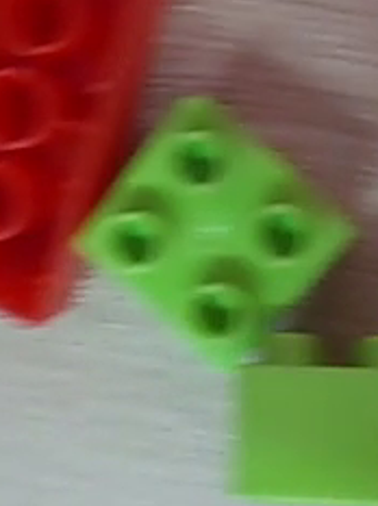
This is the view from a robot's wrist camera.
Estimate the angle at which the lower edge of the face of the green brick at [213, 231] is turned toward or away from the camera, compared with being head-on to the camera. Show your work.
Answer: Normal (right, down, forward): [-0.14, 0.11, -0.98]
Result: away from the camera by 5 degrees
